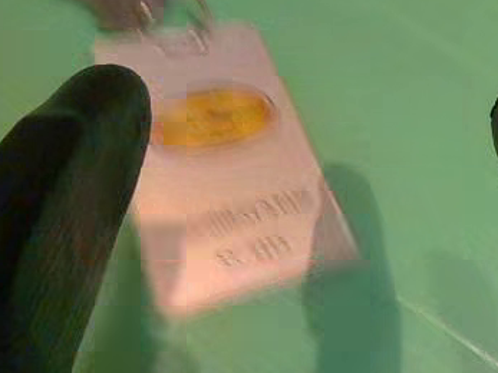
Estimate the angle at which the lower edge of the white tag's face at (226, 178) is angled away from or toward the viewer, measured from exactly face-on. 28° toward
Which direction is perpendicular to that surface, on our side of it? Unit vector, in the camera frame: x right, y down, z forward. (0.11, -0.45, -0.88)
